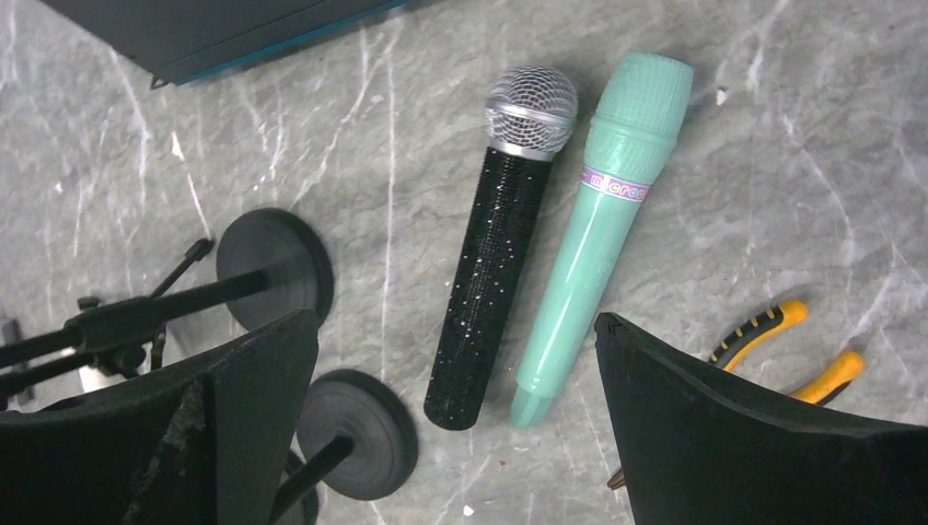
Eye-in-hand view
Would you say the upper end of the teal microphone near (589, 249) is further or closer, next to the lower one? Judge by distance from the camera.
Closer.
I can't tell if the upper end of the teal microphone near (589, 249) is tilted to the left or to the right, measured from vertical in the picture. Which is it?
Right.
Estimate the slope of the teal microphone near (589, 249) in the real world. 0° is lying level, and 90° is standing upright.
6°.
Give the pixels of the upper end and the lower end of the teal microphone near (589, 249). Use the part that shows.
(658, 55) and (524, 429)
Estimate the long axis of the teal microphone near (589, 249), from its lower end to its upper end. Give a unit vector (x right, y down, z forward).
x=0.22, y=-0.89, z=-0.40
